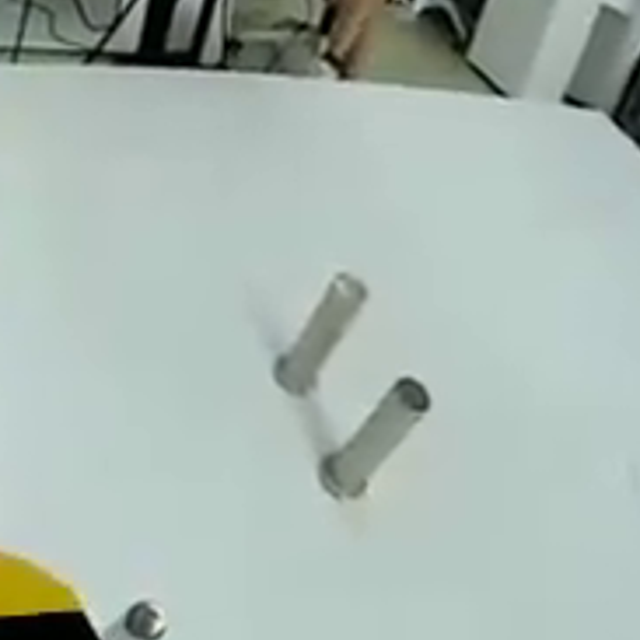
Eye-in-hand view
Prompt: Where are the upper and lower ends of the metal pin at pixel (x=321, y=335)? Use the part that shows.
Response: (x=356, y=279) and (x=284, y=390)

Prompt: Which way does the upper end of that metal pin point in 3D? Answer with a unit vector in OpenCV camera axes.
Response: (0.45, -0.68, -0.58)

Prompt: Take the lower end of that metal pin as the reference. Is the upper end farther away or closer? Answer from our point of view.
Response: closer

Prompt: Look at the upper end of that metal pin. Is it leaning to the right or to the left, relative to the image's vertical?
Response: right

